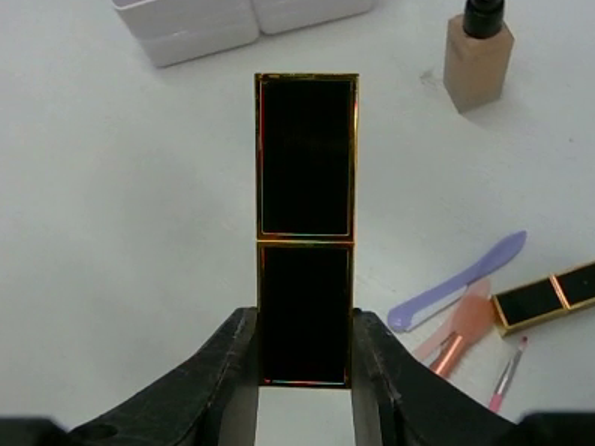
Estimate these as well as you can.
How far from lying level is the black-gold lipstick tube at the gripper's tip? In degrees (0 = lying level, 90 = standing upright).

31 degrees

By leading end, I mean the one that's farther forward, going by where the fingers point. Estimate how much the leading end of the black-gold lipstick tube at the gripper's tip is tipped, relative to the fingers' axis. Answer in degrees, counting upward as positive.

52

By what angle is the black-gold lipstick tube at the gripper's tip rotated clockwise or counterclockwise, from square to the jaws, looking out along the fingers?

0 degrees

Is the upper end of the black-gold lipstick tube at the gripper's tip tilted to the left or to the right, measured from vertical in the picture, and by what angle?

Left by 1 degree

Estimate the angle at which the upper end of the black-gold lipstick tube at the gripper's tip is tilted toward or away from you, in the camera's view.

Toward by 10 degrees

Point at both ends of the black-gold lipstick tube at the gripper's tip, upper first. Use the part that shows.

(x=305, y=73) and (x=307, y=384)

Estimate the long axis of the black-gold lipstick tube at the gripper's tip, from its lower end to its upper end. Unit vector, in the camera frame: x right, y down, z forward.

x=-0.01, y=-0.99, z=-0.16

